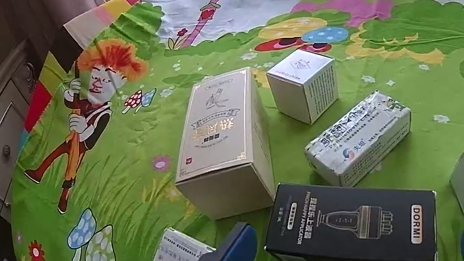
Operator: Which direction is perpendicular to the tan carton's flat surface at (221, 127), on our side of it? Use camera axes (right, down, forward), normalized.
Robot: [-0.38, -0.66, -0.65]
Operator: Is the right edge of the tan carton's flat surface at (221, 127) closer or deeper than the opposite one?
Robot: closer
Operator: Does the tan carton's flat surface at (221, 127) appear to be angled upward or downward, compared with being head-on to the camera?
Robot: up
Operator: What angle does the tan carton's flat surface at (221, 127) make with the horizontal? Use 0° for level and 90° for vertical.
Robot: 2°
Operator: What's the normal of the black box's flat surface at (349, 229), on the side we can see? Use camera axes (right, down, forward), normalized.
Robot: [-0.41, -0.61, -0.67]
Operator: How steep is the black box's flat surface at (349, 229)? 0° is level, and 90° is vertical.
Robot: 2°
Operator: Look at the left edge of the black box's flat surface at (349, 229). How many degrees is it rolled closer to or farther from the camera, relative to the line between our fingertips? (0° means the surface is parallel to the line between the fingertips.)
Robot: 3° farther
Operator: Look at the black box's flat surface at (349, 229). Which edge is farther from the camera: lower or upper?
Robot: upper
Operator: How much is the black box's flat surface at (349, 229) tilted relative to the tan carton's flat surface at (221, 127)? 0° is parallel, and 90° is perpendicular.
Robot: 3°
